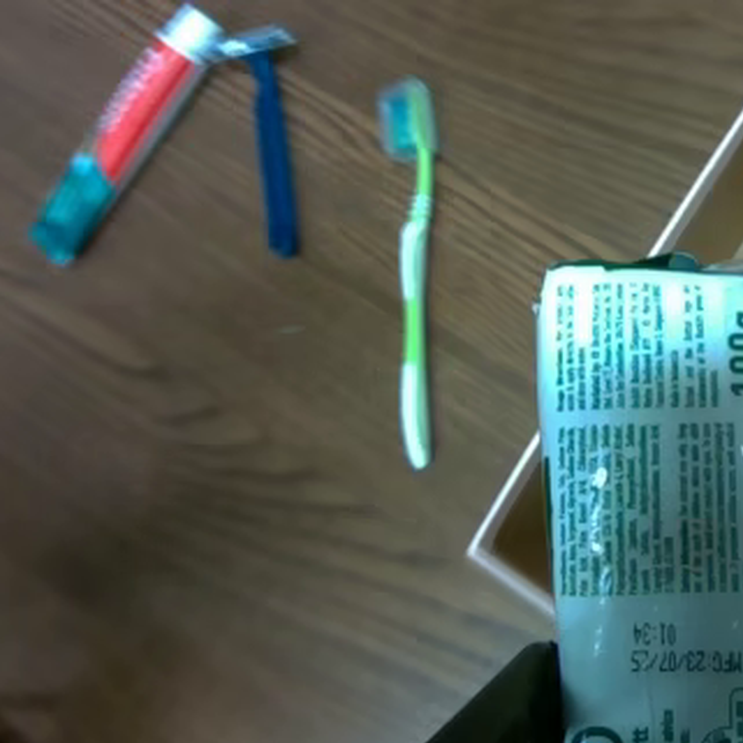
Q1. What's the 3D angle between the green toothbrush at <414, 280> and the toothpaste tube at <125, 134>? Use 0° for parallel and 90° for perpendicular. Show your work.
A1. Ends: upper <416, 78>; lower <413, 469>
Axis, lower to upper (right, down, forward): [0.02, -0.99, 0.16]
Other ends: upper <206, 16>; lower <41, 255>
Other axis, lower to upper: [0.54, -0.81, -0.24]
Result: 39°

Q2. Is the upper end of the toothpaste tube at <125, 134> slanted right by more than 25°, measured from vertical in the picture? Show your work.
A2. Ends: upper <206, 16>; lower <41, 255>
Result: Yes

